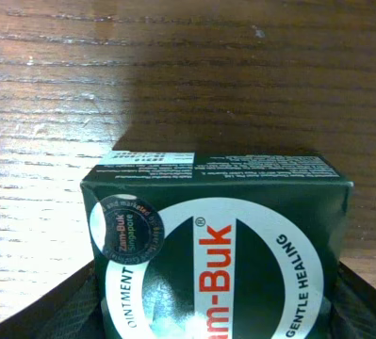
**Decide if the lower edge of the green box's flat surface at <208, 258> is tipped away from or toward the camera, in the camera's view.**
away

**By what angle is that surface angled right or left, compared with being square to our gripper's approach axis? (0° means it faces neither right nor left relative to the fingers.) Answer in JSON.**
{"direction": "right", "degrees": 3}

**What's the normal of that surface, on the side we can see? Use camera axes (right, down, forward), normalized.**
[-0.05, 0.26, -0.96]

